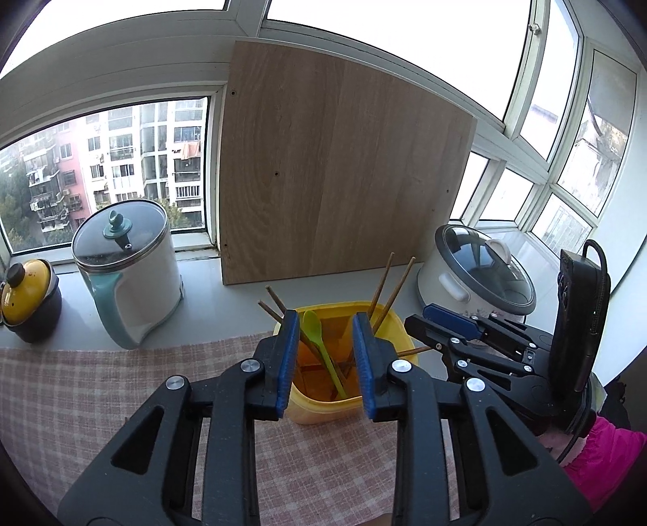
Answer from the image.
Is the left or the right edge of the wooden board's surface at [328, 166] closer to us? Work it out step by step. Normal (right, down, forward): x=0.39, y=0.54, z=-0.74
Result: Left.
